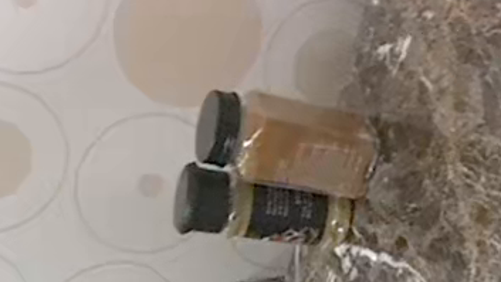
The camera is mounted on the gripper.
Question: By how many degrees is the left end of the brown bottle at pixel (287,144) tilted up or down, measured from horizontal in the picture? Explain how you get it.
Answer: Ends: left (196,126); right (374,162)
Result: 11° up

